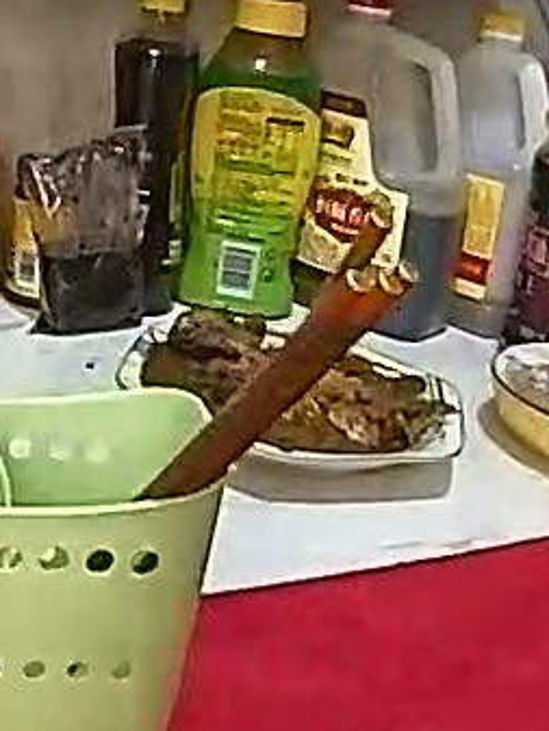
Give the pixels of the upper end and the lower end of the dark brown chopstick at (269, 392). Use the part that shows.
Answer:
(381, 273) and (153, 509)
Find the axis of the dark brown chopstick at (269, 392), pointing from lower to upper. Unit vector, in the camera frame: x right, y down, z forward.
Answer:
[0.58, -0.60, -0.56]
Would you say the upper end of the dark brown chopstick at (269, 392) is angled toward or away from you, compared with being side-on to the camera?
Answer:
Toward
